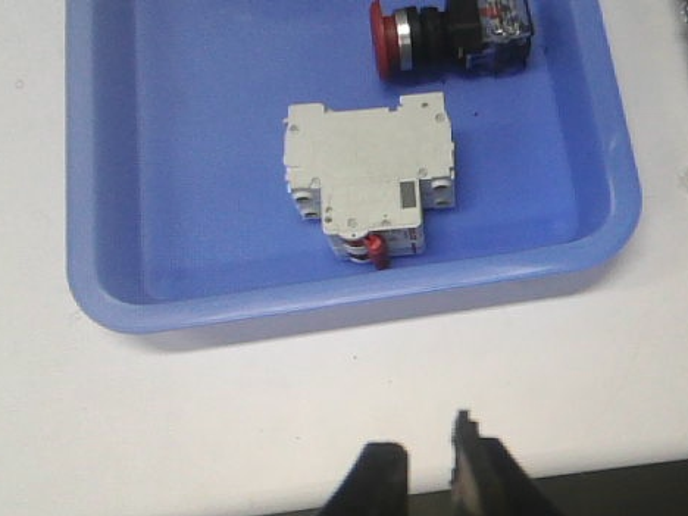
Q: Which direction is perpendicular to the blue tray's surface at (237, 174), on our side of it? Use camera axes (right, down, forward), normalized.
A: x=-0.16, y=-0.34, z=-0.93
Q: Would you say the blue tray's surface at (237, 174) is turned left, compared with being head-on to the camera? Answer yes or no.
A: Yes
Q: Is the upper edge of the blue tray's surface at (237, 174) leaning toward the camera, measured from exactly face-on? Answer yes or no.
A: No
